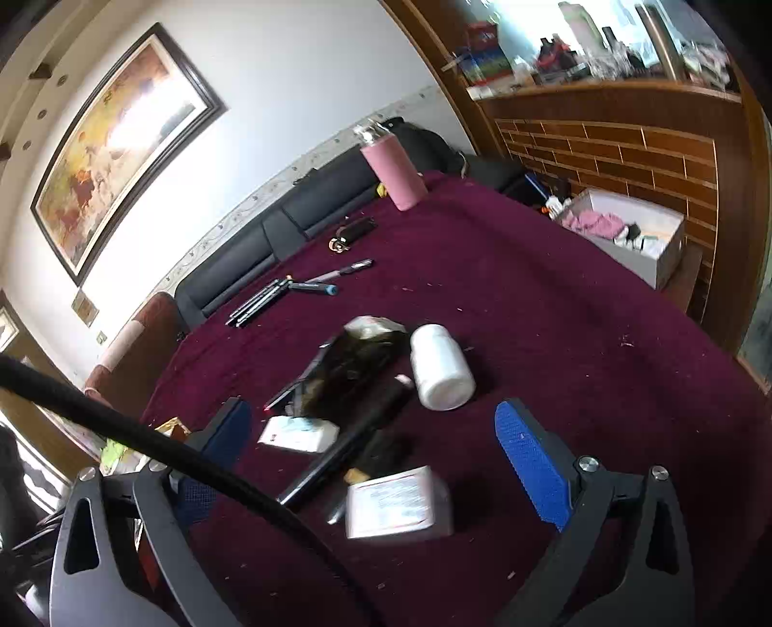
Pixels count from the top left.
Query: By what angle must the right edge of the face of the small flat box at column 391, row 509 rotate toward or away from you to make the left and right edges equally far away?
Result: Turn it 28° away from me
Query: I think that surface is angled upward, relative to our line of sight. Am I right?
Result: Yes
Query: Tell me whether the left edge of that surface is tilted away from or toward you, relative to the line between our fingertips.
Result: Away
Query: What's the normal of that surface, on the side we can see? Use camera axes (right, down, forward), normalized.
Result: (-0.49, -0.70, -0.52)
